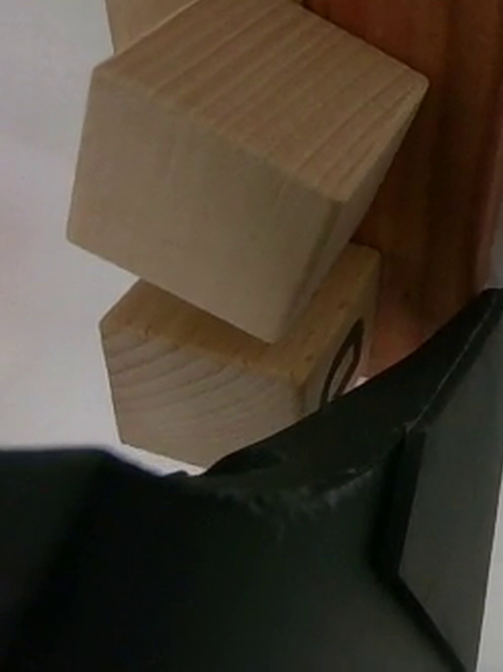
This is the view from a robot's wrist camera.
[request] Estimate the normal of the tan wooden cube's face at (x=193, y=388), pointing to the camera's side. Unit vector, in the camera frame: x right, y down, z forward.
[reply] [-0.46, 0.66, -0.59]
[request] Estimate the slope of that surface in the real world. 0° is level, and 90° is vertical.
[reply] 2°.
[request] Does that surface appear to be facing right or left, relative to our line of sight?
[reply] Left.
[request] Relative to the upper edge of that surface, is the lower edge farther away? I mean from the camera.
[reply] Yes.
